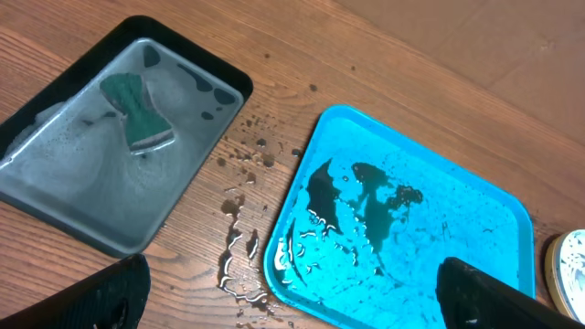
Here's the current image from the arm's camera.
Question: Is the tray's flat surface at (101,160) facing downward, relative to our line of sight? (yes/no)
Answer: no

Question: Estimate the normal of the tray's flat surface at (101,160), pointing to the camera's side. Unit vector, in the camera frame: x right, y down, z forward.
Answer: (0.31, -0.36, -0.88)

